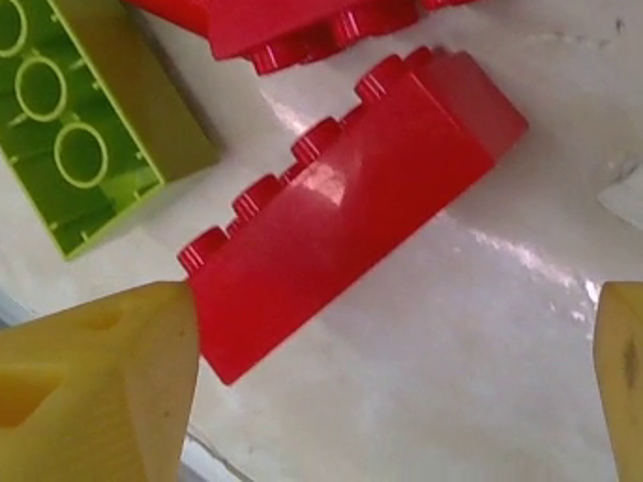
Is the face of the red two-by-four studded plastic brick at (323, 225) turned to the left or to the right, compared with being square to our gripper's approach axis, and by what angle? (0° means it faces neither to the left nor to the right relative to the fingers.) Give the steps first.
Normal (right, down, forward): [-0.38, 0.43, -0.82]
Fingers: [0.07, -0.66, 0.75]
Result: 18 deg left
